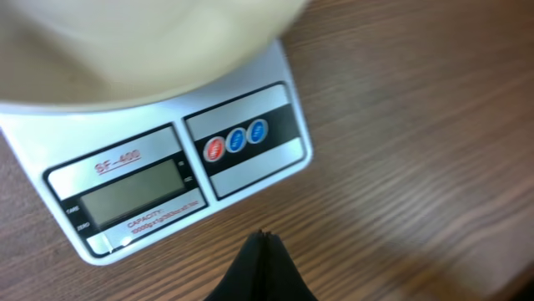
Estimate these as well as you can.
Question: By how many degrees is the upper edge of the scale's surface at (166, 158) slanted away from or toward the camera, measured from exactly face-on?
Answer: toward by 10 deg

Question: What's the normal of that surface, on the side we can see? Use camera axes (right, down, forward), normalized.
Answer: x=0.37, y=0.15, z=-0.92

